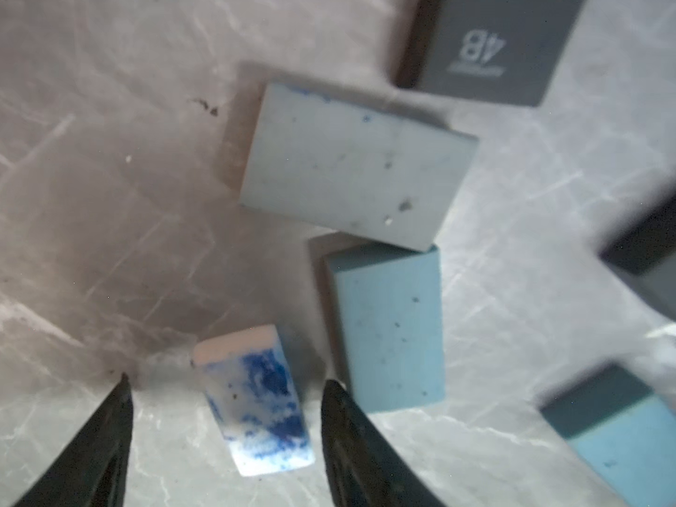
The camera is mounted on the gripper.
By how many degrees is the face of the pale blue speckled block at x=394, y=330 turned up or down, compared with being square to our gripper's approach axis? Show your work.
Normal (right, down, forward): x=0.23, y=0.46, z=-0.86
Fingers: x=-0.28, y=-0.53, z=0.80
Result: up by 5 deg
